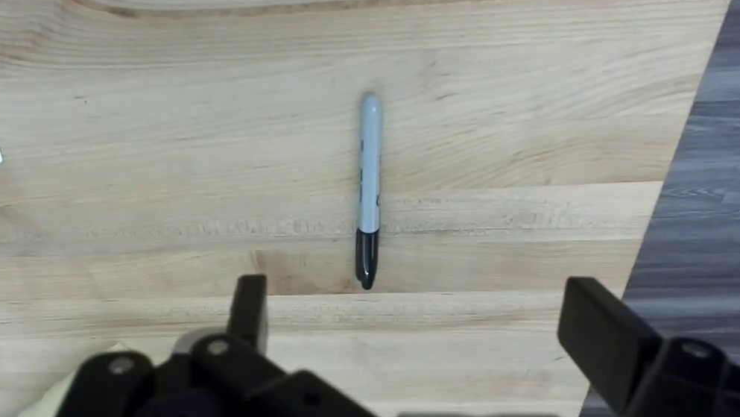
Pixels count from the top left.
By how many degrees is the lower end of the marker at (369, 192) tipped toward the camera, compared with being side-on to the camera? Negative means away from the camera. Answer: -32
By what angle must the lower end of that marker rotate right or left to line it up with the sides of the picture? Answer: turn it 2° right
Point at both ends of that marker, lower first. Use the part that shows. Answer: (366, 289) and (372, 92)
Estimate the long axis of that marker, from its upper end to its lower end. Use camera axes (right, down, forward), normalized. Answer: x=-0.02, y=0.84, z=0.54
